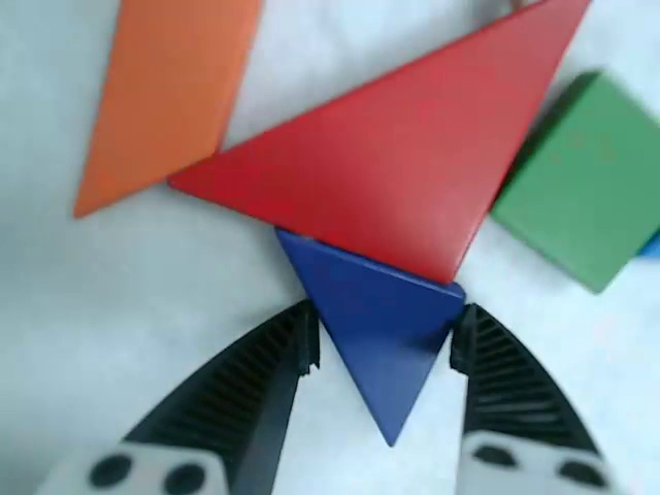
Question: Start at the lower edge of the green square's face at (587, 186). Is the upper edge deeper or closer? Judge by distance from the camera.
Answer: Closer

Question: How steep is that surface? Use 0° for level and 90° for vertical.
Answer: 1°

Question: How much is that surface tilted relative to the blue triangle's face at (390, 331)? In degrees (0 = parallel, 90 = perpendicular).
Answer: 1°

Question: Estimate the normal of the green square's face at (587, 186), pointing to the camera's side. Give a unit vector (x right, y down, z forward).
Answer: [0.00, 0.33, -0.94]

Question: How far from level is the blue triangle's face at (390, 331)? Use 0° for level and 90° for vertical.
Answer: 1°

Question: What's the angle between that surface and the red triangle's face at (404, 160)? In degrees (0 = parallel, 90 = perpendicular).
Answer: 1°

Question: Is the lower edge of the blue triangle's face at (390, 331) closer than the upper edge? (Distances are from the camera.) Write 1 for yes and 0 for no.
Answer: 0

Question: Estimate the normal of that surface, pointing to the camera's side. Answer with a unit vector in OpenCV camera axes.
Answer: [0.01, 0.34, -0.94]

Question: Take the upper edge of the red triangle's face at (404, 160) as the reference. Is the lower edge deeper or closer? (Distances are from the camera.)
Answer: Deeper

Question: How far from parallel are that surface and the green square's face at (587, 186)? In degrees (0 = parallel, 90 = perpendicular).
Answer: 0°

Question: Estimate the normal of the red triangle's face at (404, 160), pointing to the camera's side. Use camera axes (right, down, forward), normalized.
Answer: [0.00, 0.33, -0.95]

